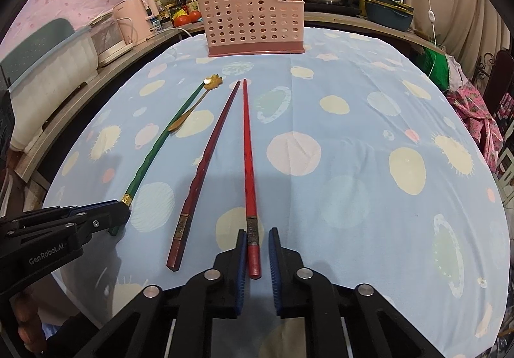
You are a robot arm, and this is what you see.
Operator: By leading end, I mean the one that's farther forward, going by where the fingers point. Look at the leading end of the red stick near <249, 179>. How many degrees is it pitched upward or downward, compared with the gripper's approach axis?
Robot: upward by 40 degrees
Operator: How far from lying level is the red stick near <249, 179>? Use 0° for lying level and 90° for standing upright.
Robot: 1 degree
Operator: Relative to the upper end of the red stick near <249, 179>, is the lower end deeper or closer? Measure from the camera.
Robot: closer
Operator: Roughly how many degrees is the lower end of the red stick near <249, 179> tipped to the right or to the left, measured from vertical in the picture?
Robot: to the right by 3 degrees
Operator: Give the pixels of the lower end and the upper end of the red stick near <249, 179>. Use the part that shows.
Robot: <255, 279> and <244, 78>
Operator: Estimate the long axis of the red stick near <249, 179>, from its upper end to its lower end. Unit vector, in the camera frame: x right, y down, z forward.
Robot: x=0.07, y=0.80, z=-0.60
